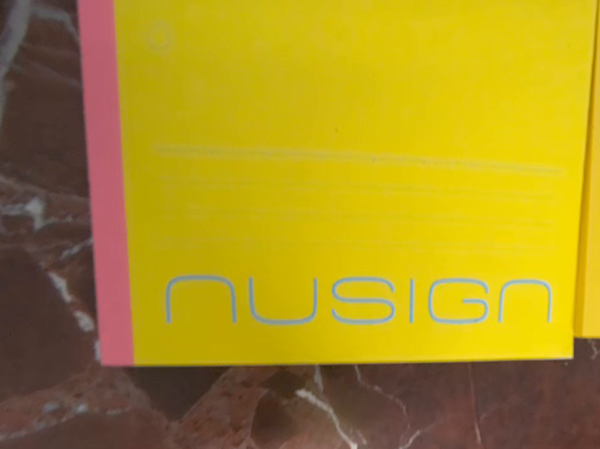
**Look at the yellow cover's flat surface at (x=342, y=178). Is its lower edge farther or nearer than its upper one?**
Nearer

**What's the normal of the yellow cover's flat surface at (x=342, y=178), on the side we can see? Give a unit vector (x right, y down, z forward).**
[0.03, -0.22, -0.97]

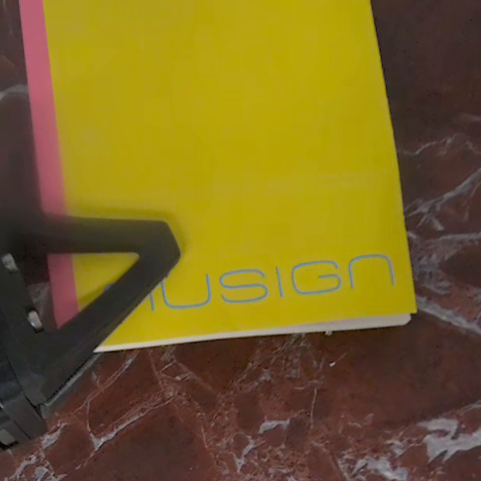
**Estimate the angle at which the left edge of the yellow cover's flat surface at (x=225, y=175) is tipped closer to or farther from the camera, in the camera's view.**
8 deg closer

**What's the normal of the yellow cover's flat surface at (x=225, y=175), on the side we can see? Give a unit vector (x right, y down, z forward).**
[0.14, -0.44, -0.89]

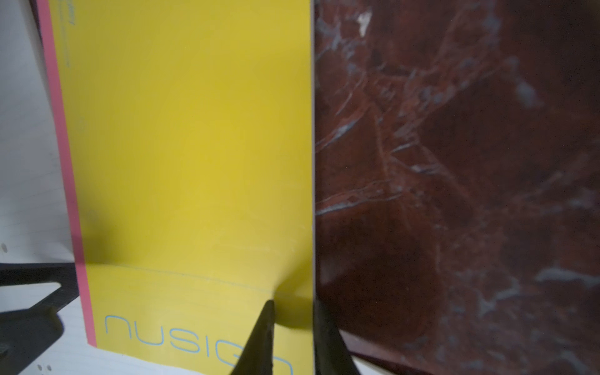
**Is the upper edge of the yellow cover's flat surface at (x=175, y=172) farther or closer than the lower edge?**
Closer

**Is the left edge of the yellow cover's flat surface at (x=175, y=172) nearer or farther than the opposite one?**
Farther

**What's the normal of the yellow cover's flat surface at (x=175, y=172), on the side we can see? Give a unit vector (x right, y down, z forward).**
[-0.22, 0.17, -0.96]

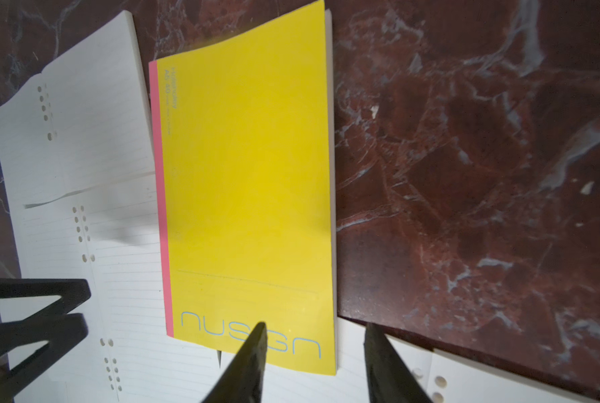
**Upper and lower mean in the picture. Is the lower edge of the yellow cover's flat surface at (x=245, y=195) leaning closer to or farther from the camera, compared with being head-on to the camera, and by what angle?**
4 deg farther

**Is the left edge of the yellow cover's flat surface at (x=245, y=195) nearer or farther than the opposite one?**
Farther

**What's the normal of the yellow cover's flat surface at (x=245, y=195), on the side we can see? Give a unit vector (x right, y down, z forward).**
[-0.41, 0.08, -0.91]

